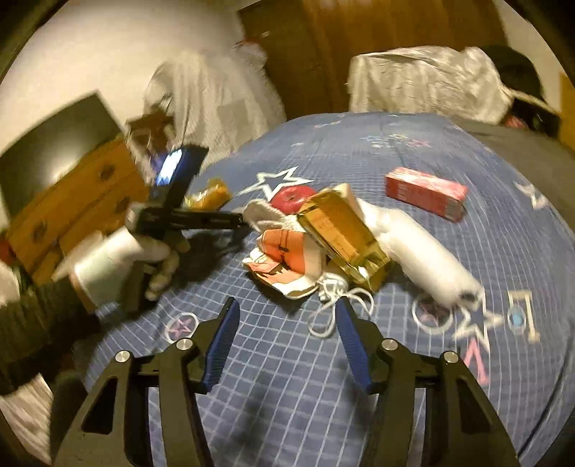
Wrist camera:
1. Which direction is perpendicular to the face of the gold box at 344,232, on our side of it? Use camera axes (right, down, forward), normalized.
[0.29, -0.21, -0.94]
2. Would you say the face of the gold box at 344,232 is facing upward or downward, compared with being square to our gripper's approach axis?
Upward.
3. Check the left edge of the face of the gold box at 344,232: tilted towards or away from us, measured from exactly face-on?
Towards us.
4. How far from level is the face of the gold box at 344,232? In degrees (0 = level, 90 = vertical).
50 degrees.
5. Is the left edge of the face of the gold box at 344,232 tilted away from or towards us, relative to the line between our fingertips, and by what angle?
Towards us by 16 degrees.
